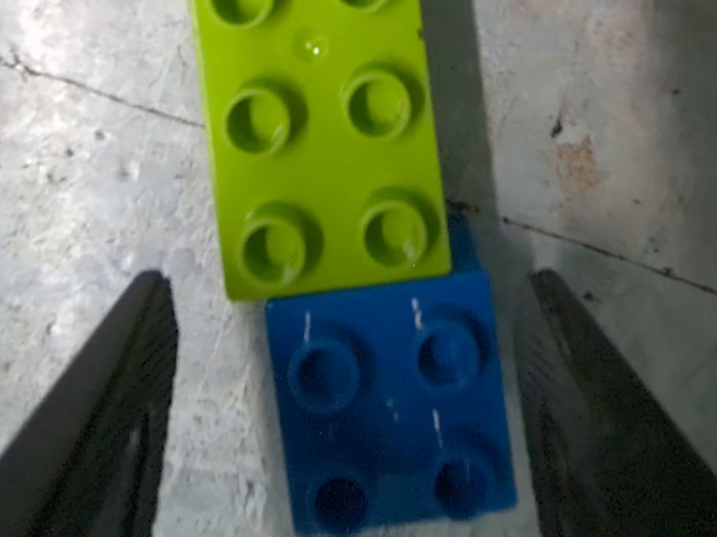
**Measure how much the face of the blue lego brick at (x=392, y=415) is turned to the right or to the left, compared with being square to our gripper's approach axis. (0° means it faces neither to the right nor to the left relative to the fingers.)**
2 deg right

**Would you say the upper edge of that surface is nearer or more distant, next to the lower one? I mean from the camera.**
nearer

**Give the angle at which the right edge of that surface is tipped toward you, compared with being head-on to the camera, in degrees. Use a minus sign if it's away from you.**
-7

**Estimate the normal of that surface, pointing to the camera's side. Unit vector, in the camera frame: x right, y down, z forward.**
[0.07, 0.44, -0.89]

